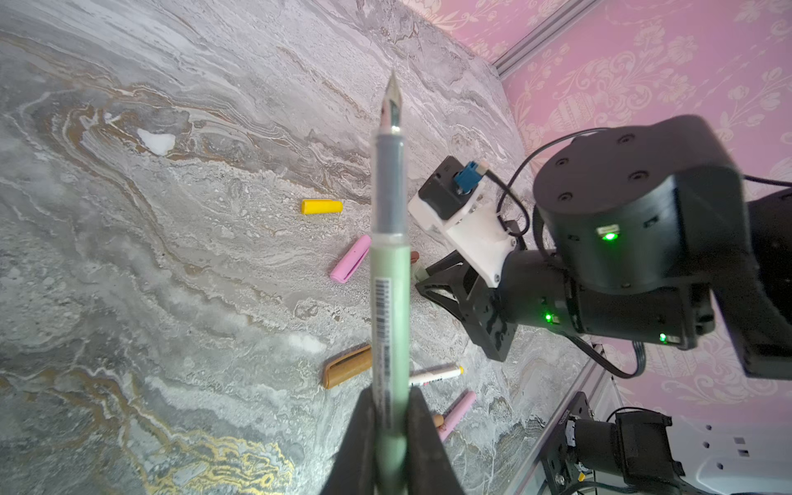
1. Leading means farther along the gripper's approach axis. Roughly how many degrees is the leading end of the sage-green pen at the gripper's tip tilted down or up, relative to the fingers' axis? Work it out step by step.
Ends: upper (x=387, y=73); lower (x=393, y=494)
Axis, lower to upper (right, down, forward): x=-0.01, y=-0.99, z=-0.13
Fingers: x=-0.02, y=-0.46, z=0.89
Result: Up by 70 degrees.
